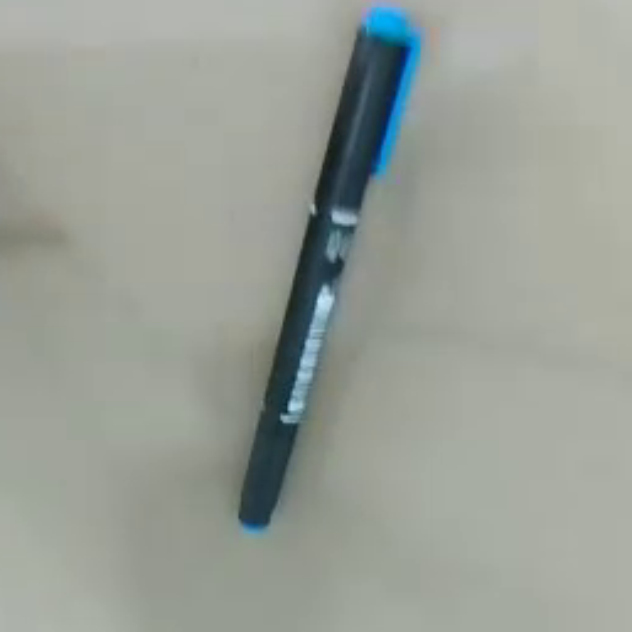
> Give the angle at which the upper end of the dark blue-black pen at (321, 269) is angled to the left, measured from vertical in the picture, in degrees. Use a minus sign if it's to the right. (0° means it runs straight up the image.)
-16
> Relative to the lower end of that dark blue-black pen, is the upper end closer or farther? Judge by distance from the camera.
closer
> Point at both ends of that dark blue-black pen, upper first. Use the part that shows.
(398, 11) and (249, 529)
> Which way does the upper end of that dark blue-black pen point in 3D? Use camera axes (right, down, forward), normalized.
[0.26, -0.91, -0.33]
